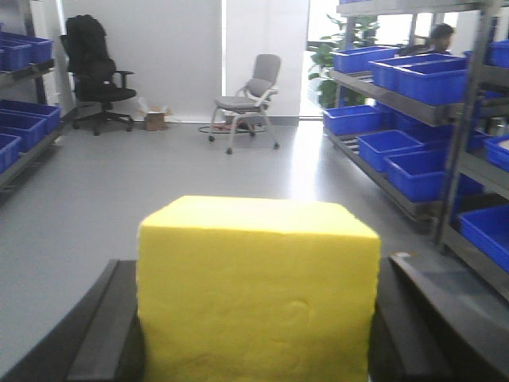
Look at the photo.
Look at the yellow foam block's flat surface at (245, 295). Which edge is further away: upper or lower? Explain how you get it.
Normal (right, down, forward): x=0.01, y=0.24, z=-0.97
Result: the lower edge

